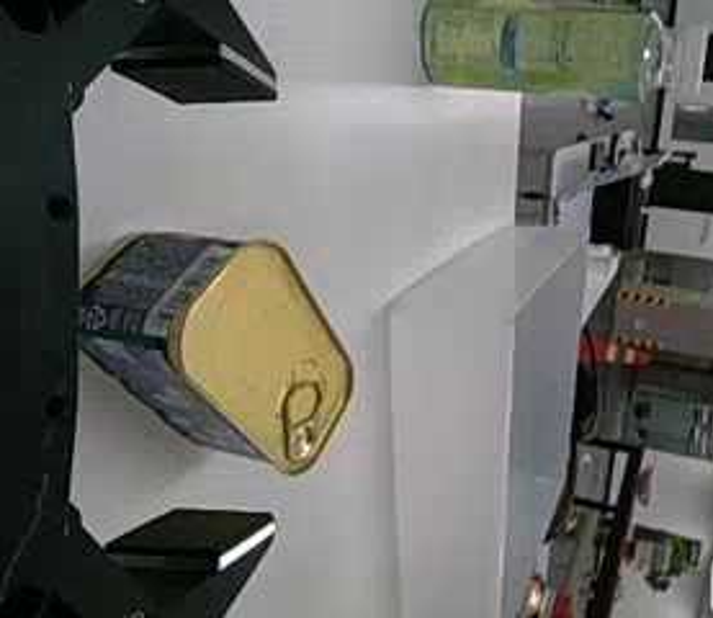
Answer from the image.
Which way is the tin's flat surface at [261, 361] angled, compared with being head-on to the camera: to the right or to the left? Right.
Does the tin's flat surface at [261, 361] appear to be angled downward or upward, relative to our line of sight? Down.
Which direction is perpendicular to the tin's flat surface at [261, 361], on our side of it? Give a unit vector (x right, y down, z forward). (0.84, 0.16, -0.52)
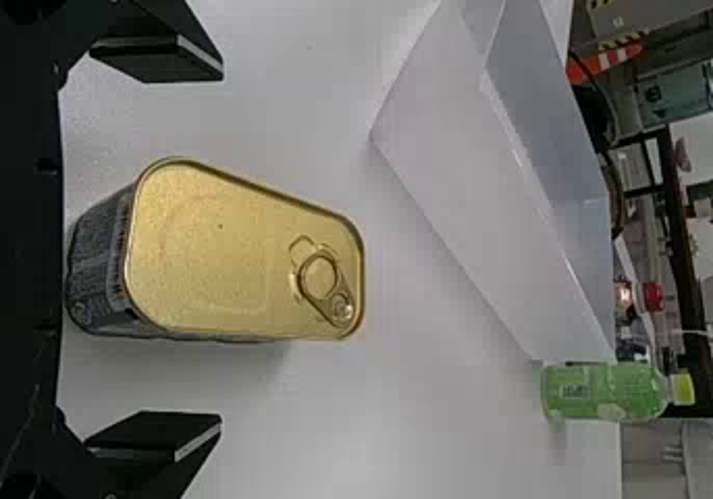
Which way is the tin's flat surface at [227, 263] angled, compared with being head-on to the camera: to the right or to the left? Right.
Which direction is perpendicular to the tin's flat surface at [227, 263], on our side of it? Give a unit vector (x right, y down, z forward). (0.74, -0.18, -0.65)
